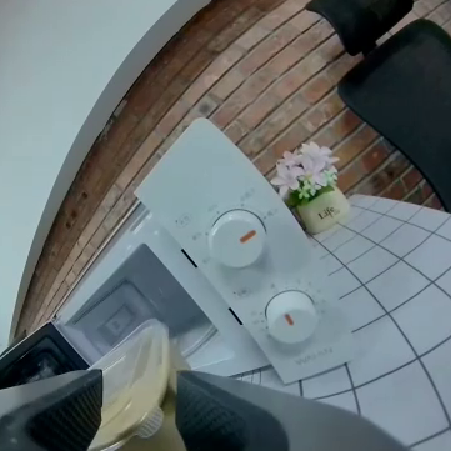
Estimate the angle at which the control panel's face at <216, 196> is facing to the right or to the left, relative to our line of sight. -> left by 6°
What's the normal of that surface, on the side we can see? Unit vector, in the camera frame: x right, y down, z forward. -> x=-0.07, y=0.17, z=-0.98
